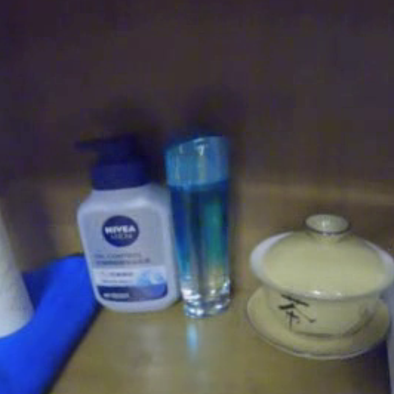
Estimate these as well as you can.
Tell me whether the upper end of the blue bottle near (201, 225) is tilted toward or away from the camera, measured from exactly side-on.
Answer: Toward.
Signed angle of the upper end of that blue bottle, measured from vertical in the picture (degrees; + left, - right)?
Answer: 4
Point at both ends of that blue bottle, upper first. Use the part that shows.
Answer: (195, 135) and (209, 316)
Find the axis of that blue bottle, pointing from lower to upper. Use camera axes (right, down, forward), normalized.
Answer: [-0.07, -0.90, -0.42]
